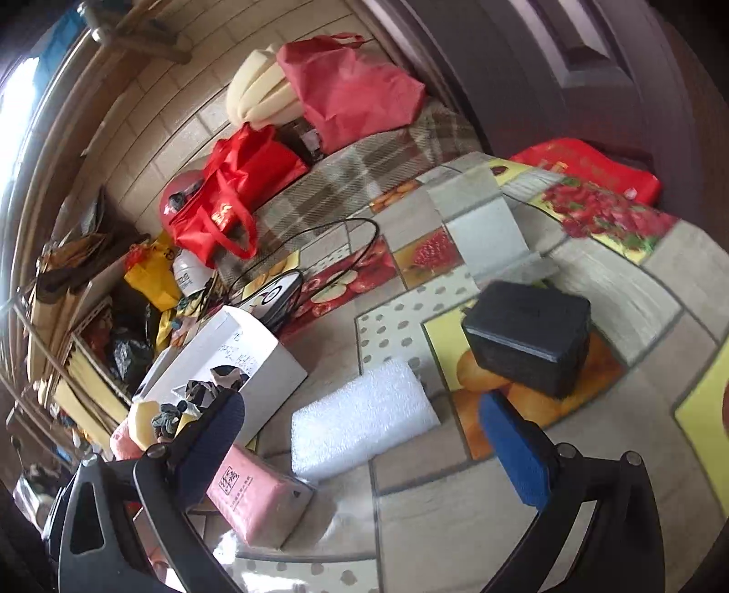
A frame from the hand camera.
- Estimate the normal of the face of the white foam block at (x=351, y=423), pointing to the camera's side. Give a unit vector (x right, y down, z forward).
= [-0.48, -0.72, -0.51]
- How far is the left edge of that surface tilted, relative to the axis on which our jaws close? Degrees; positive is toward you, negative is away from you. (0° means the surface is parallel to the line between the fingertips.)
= -29
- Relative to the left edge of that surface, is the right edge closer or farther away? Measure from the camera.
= closer
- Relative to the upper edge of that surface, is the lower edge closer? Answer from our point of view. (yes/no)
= yes
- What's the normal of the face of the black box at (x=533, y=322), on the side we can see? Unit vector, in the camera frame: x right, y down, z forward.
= [-0.51, -0.71, -0.48]
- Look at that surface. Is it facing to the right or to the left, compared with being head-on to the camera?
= left
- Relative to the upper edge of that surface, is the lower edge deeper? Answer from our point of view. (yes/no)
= no
